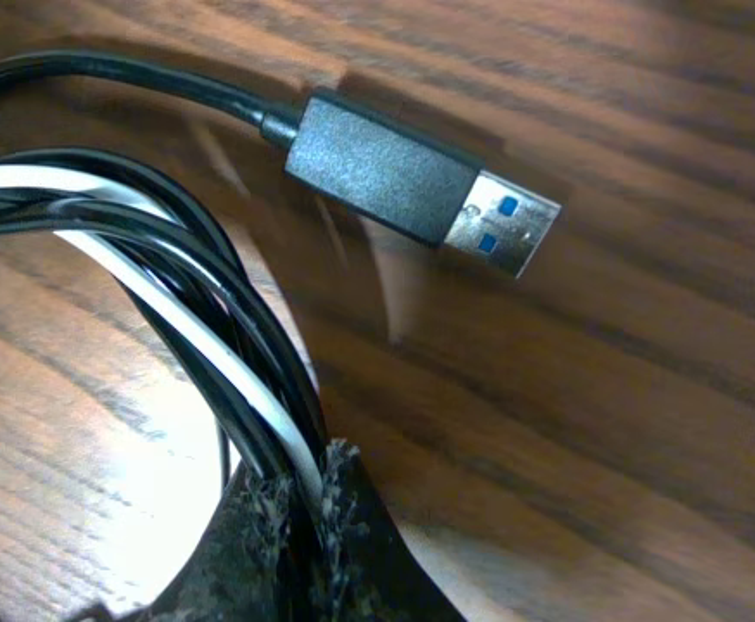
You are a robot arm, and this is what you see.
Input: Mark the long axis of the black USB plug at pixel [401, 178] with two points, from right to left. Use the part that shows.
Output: [537, 247] and [269, 112]
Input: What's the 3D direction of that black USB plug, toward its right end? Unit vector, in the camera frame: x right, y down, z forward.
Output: [0.88, 0.48, 0.01]
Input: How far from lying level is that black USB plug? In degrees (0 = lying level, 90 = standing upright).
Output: 4 degrees
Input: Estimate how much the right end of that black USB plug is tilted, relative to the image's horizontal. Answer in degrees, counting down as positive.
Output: 27
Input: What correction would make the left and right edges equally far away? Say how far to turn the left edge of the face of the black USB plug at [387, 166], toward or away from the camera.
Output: Turn it 5 degrees toward the camera
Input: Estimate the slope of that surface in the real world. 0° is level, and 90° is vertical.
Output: 5 degrees
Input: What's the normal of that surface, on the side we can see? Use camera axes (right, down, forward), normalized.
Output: [-0.11, 0.19, -0.98]
